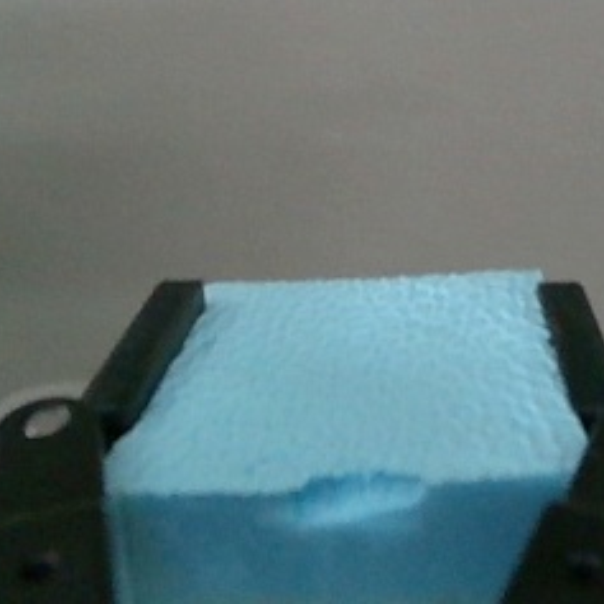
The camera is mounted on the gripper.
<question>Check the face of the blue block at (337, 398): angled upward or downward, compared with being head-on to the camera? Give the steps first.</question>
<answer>Normal (right, down, forward): [-0.10, -0.91, -0.40]
Result: Up.</answer>
